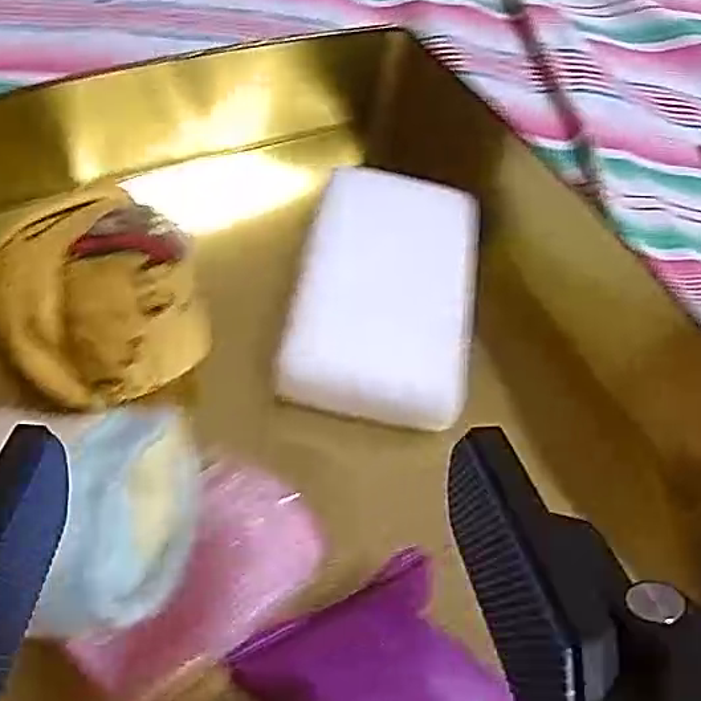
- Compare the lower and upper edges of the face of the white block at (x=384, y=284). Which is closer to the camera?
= Lower
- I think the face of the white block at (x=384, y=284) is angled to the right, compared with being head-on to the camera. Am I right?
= Yes
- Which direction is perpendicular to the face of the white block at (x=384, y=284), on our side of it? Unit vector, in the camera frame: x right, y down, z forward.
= [0.20, -0.54, -0.82]
